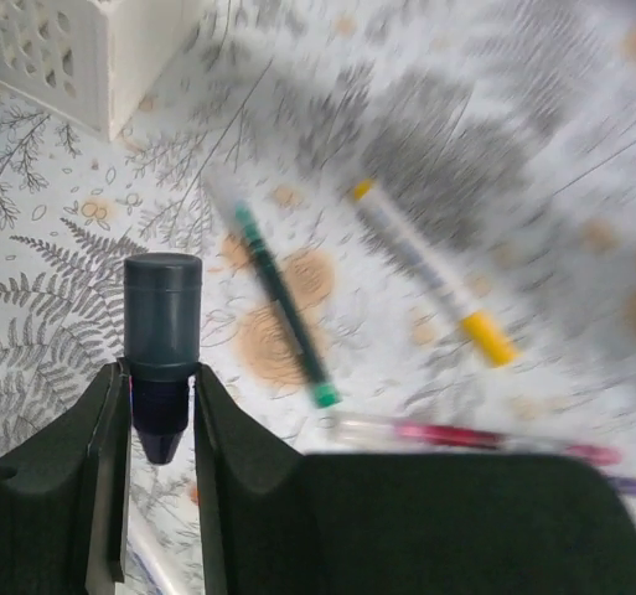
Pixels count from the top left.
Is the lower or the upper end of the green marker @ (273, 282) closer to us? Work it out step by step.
Ends: upper (212, 163); lower (334, 404)
Axis, lower to upper (right, down, forward): (-0.45, -0.87, 0.21)
Result: the lower end
